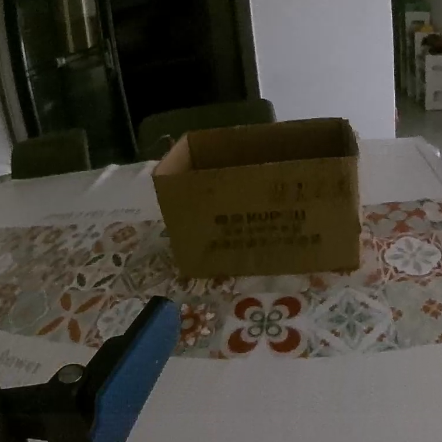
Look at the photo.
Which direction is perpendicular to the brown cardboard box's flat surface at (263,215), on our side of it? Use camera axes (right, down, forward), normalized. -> [-0.21, 0.55, -0.81]
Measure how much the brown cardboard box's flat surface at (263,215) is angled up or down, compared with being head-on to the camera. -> 33 deg down.
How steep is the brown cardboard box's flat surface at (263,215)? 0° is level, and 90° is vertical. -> 89 deg.
